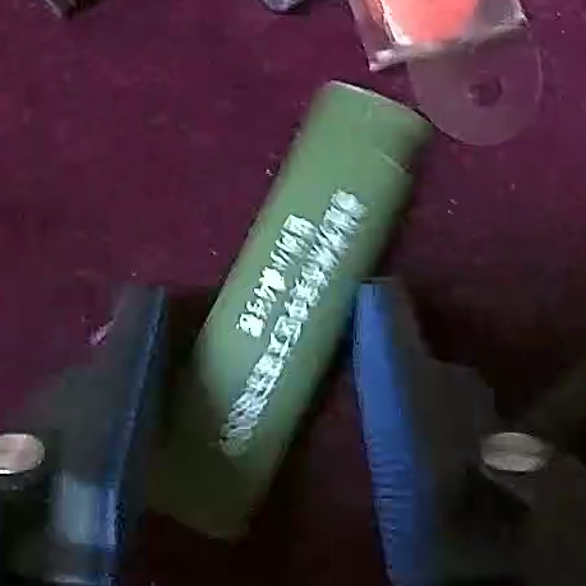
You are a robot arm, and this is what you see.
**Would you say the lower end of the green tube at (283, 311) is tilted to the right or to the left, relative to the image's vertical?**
Left.

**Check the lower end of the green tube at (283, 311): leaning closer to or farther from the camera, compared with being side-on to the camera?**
Closer.

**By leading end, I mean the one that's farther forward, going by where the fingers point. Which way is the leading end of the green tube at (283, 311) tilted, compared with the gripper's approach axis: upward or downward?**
Up.

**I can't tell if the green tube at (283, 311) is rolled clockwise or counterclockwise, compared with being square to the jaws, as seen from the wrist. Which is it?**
CW.

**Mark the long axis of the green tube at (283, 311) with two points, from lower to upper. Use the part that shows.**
(188, 527) and (373, 91)

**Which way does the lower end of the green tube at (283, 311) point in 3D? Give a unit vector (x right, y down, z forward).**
x=-0.38, y=0.91, z=-0.20

